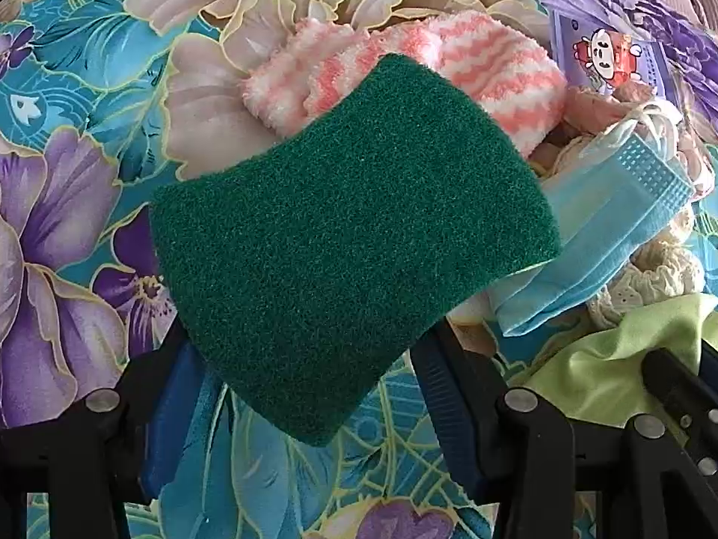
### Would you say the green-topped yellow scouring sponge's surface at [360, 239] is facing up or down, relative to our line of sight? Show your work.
Normal (right, down, forward): (0.12, -0.18, -0.98)
Result: up

